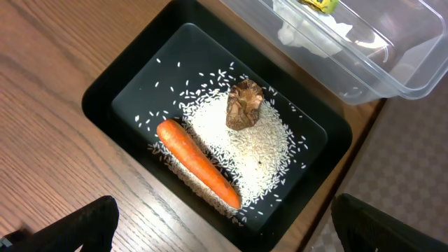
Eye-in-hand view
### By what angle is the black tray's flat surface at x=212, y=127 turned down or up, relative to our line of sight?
6° up

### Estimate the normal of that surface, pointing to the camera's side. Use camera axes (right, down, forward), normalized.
[0.02, -0.12, -0.99]

